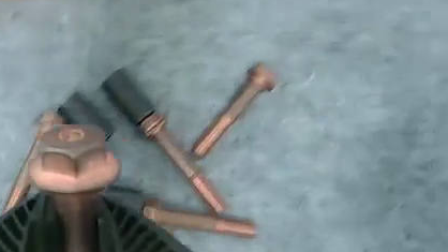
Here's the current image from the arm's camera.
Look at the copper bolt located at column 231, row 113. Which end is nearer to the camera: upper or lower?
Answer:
lower
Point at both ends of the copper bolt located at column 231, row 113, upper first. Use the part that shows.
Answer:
column 269, row 69 and column 194, row 154
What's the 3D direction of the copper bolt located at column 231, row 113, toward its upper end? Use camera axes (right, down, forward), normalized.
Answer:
(0.61, -0.72, 0.34)
